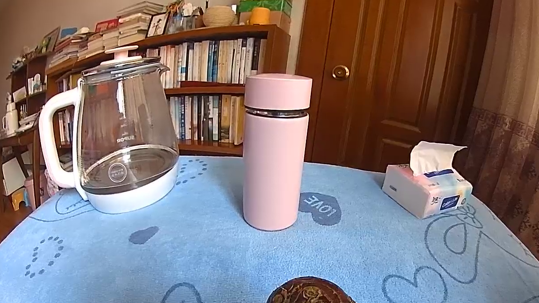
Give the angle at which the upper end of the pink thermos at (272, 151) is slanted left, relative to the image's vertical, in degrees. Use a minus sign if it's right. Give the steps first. Ends: upper (279, 72); lower (268, 231)
Result: -4
